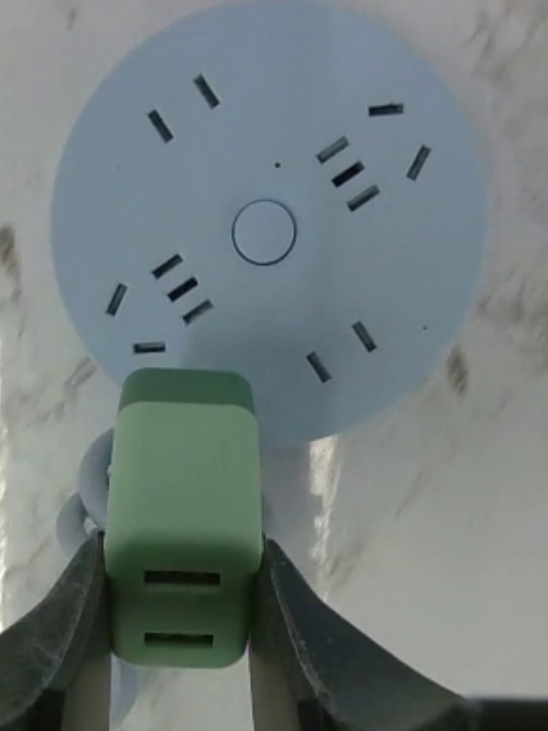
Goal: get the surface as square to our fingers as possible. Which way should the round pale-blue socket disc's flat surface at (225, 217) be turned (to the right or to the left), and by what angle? turn it 5 degrees right
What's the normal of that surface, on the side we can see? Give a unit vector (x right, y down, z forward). x=0.04, y=0.08, z=-1.00
